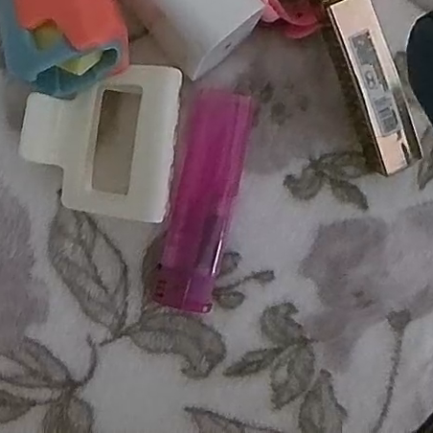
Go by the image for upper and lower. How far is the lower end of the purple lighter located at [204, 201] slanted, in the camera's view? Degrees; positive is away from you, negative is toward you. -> 5
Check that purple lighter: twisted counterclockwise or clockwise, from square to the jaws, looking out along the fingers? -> CW
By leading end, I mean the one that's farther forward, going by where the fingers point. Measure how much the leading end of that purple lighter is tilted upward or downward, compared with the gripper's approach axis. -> up by 46°
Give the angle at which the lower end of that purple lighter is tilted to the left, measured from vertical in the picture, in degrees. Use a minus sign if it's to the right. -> 13
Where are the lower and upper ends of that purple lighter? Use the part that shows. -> [177, 311] and [227, 89]
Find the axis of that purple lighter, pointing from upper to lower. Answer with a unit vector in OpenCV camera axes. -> (-0.19, 0.98, 0.10)
